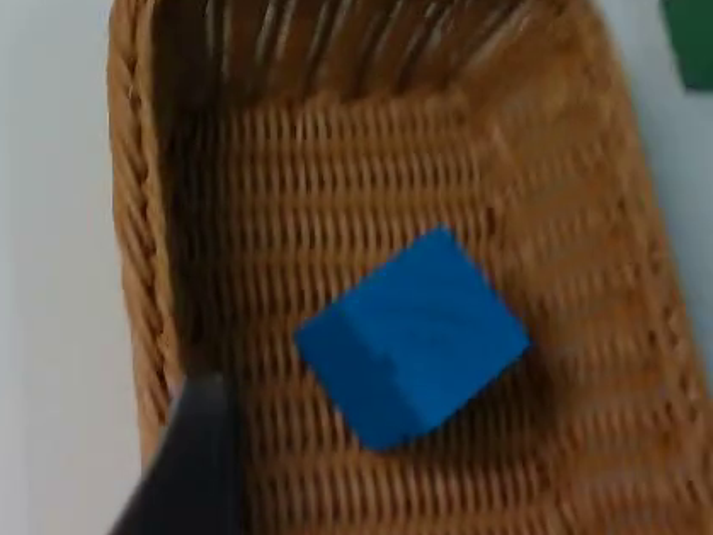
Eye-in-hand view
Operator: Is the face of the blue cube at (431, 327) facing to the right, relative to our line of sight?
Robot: Yes.
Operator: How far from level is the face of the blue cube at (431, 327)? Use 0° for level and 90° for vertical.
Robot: 1 degree.
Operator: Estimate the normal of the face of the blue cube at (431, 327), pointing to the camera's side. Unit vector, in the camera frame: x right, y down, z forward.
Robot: [0.37, -0.24, -0.90]
